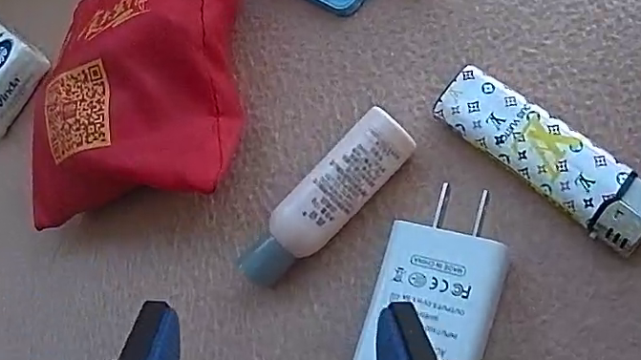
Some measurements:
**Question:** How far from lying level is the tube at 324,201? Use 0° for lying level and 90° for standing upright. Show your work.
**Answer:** Ends: lower 250,279; upper 397,122
Axis, upper to lower (right, down, forward): [-0.68, 0.73, 0.09]
Up: [-0.37, -0.33, -0.87]
Result: 4°.

